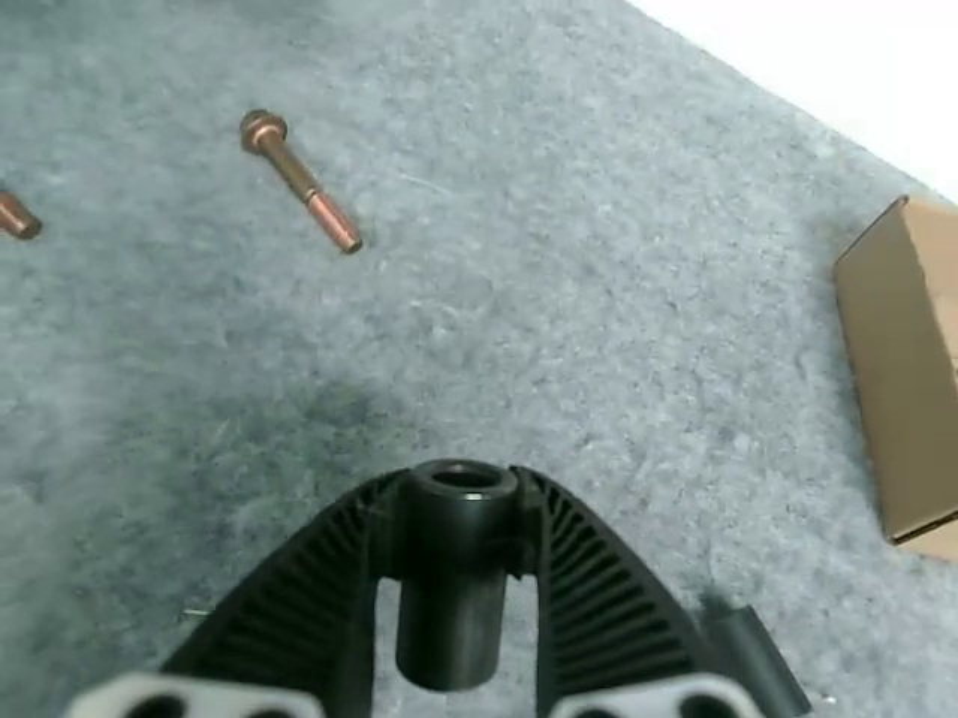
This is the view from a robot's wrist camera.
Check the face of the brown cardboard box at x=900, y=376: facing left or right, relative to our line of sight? left
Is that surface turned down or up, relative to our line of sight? up
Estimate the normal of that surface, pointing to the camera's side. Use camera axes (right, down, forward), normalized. (-0.96, -0.25, -0.09)
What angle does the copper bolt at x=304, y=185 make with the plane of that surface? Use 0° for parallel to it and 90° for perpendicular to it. 48°
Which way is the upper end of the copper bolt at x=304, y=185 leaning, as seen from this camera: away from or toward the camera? away from the camera
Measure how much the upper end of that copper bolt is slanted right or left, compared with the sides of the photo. 38° left
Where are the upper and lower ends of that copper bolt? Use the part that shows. x=247, y=113 and x=356, y=251
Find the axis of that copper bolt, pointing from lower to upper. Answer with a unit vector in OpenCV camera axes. (-0.61, -0.75, 0.26)
